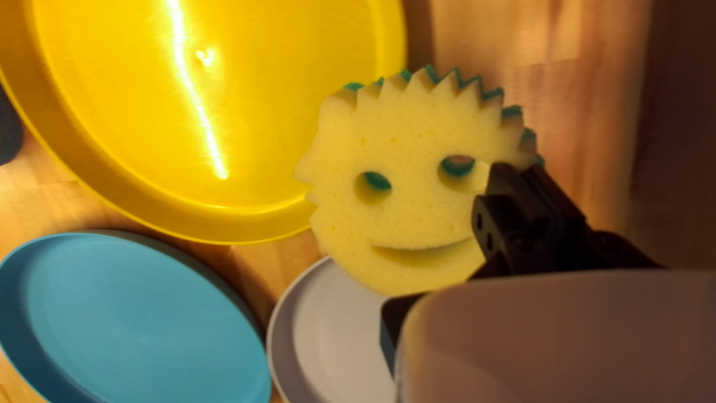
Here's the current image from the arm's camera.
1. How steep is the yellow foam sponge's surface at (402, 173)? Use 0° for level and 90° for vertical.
6°.
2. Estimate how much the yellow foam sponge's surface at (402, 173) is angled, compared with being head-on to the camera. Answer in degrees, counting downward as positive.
20
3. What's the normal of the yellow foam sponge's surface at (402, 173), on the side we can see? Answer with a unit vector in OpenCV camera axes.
(-0.20, 0.40, -0.90)
